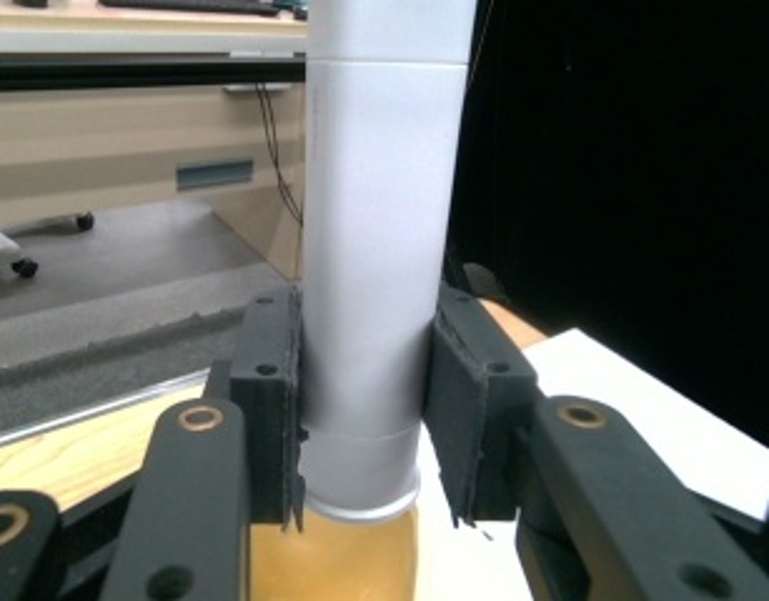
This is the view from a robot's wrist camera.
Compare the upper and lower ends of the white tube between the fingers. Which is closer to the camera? Upper.
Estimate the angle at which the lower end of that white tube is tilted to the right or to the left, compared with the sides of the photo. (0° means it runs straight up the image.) Left by 4°.
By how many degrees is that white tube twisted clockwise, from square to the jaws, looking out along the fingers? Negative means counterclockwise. 1
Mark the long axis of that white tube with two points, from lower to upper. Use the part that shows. x=356, y=521 and x=391, y=1
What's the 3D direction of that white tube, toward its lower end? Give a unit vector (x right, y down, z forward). [-0.07, 0.93, 0.36]
